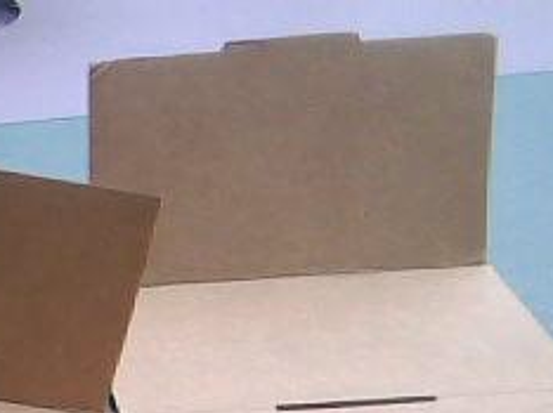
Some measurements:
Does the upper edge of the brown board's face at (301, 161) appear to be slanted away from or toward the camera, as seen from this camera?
toward

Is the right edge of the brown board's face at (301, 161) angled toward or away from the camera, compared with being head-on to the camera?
away

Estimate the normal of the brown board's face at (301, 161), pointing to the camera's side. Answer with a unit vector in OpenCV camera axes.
[0.33, 0.25, -0.91]

